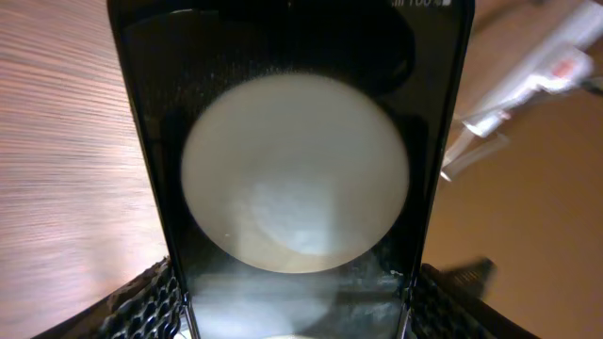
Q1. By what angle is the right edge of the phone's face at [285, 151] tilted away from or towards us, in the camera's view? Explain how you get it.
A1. Normal (right, down, forward): [0.01, 0.36, -0.93]
Result: 2° towards

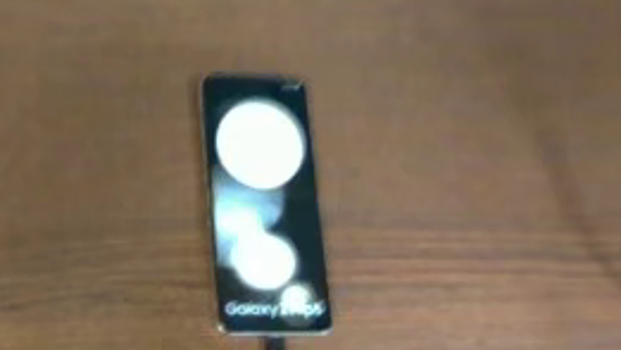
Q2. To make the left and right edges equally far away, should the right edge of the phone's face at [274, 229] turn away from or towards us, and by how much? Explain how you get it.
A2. Normal (right, down, forward): [0.41, -0.29, -0.87]
Result: Turn it 23° towards us

